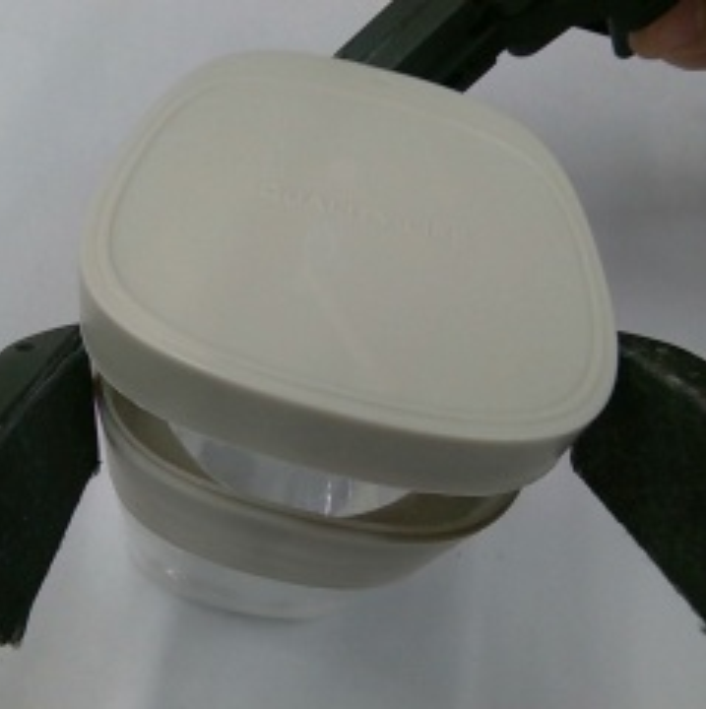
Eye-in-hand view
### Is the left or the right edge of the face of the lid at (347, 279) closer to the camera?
Left

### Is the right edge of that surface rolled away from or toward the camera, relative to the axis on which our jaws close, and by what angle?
Away by 8°

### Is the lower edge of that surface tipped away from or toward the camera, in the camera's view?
Toward

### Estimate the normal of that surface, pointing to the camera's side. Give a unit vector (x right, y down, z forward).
[0.24, -0.55, -0.80]

